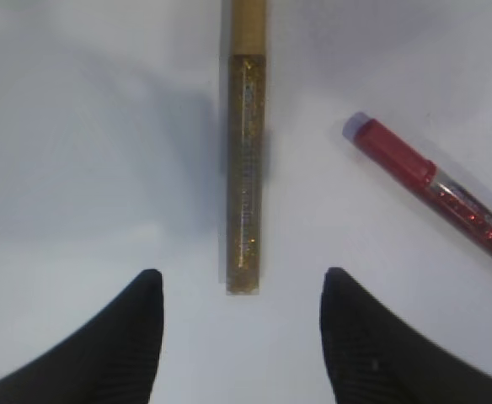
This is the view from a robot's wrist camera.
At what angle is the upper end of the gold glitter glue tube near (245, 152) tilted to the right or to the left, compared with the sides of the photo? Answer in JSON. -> {"direction": "right", "degrees": 2}
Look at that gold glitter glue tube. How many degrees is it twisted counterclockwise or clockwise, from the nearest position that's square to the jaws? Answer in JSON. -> {"direction": "CW", "degrees": 1}
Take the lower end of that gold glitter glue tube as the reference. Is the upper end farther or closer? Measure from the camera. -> Closer.
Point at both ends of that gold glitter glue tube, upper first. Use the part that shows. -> (250, 0) and (241, 294)
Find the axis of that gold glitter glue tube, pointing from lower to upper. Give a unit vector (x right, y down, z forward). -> x=0.03, y=-0.96, z=-0.29
